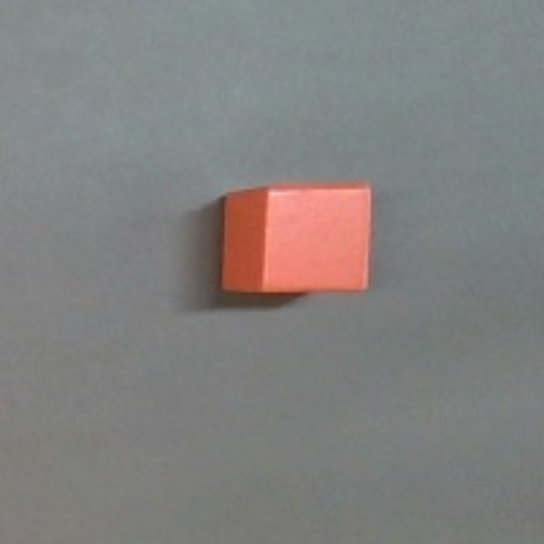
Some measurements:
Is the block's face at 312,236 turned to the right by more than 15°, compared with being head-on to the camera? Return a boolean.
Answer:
True
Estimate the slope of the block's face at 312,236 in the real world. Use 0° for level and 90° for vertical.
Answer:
3°
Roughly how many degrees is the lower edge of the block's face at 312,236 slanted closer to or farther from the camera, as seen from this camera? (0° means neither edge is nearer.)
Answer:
Closer to the camera by 4°
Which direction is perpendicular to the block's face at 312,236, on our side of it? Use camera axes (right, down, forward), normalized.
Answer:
[0.40, -0.04, -0.92]
